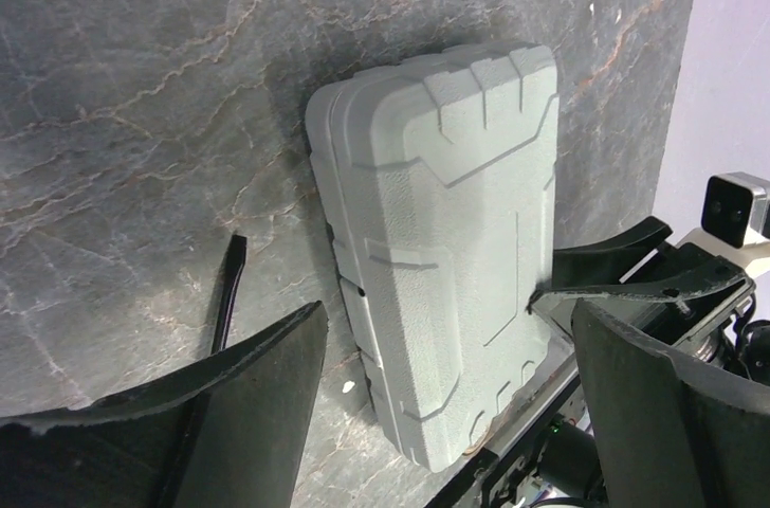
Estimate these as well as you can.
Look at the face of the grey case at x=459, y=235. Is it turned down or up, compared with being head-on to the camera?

down

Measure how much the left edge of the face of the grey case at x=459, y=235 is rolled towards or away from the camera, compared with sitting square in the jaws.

towards by 48°

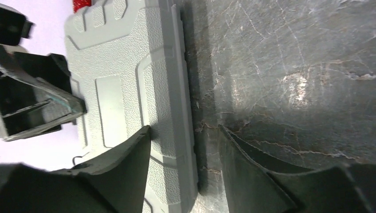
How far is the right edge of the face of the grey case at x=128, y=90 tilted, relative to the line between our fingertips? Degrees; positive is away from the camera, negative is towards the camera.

-33

